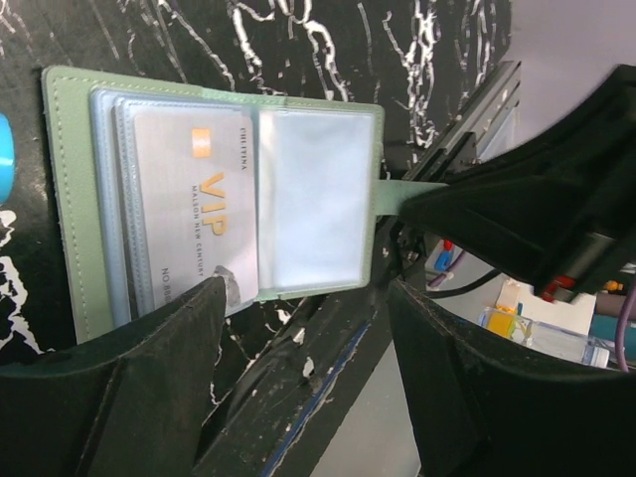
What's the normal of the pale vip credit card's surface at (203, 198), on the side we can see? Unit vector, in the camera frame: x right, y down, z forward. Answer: [0.76, 0.19, -0.62]
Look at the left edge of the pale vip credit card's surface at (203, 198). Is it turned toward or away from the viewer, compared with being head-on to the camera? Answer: Toward.
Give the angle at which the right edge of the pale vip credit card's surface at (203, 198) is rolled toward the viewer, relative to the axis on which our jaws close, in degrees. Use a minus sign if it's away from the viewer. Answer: -49
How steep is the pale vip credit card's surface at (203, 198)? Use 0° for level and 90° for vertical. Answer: 2 deg.
